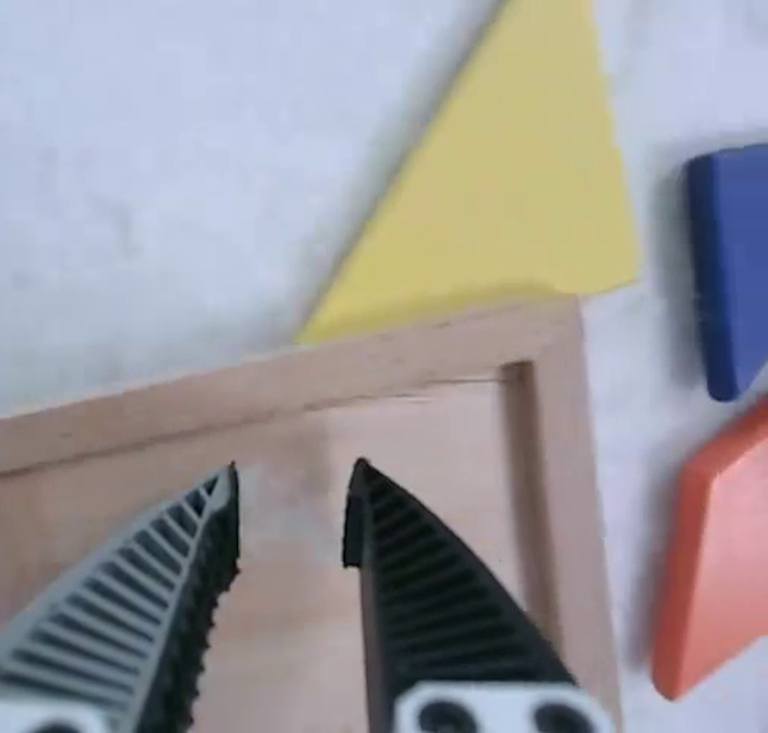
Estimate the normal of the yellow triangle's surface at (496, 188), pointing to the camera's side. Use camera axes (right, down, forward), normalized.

(0.16, 0.24, -0.96)

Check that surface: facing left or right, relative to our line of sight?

Right

